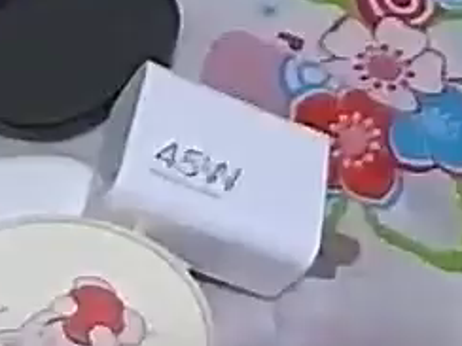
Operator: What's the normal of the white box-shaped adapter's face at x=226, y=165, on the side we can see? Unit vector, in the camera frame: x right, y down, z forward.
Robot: (0.44, -0.49, -0.75)
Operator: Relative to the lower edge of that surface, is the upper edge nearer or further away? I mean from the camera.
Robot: further away
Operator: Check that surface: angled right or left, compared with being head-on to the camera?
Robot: right
